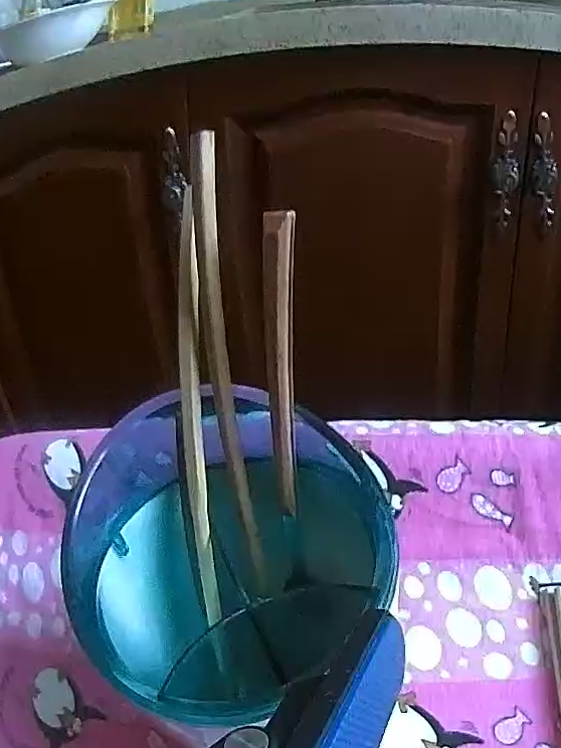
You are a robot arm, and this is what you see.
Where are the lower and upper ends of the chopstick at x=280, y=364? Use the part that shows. x=290, y=518 and x=281, y=210
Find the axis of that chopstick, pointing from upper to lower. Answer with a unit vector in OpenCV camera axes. (0.05, 0.97, 0.25)
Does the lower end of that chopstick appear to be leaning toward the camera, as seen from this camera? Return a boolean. False
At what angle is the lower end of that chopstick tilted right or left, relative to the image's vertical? 2° right.
